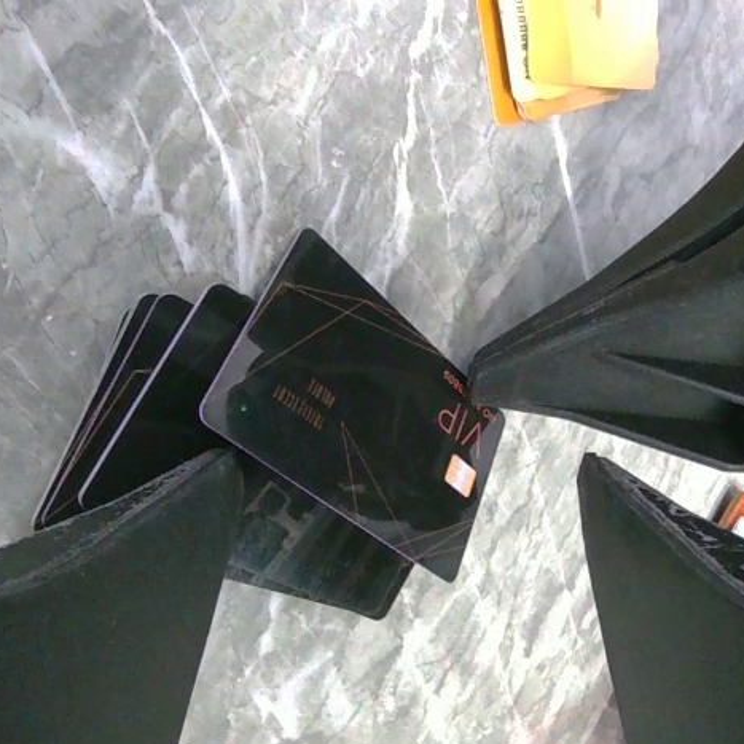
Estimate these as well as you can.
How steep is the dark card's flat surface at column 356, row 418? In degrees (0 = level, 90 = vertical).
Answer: 12 degrees
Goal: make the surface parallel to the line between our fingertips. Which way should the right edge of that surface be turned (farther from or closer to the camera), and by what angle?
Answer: turn it 43 degrees closer to the camera
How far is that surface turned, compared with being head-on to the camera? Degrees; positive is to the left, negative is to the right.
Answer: -37
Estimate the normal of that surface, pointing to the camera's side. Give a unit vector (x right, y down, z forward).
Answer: (0.62, -0.01, -0.79)
